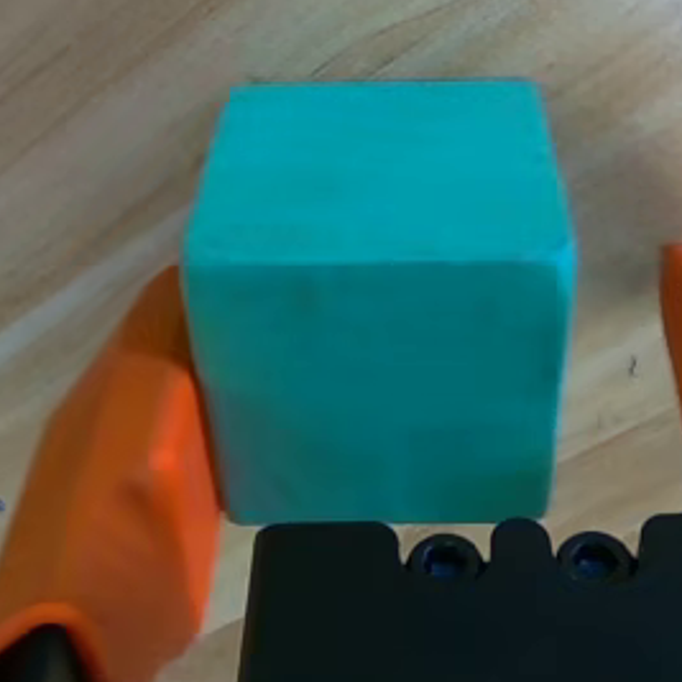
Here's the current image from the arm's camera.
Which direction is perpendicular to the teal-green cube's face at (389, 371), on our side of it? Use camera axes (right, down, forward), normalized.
(-0.04, 0.64, -0.77)
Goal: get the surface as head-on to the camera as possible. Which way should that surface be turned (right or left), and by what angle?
0 degrees
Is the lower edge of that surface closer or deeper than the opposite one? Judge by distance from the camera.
deeper
